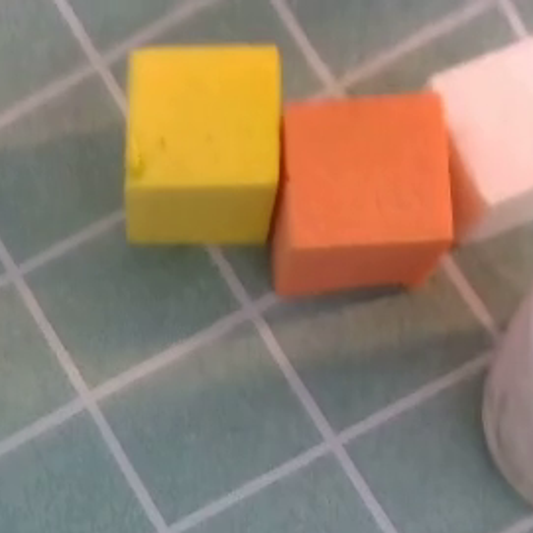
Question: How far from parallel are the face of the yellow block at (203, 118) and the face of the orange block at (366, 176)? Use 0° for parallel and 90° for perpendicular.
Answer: 2 deg.

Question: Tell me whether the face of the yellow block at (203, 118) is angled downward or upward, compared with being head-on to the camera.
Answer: Upward.

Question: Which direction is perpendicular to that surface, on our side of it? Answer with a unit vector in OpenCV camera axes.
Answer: (0.03, -0.34, -0.94)

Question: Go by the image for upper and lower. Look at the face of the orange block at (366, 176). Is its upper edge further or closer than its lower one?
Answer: Further.

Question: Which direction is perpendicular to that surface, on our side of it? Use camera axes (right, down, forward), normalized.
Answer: (0.06, -0.36, -0.93)

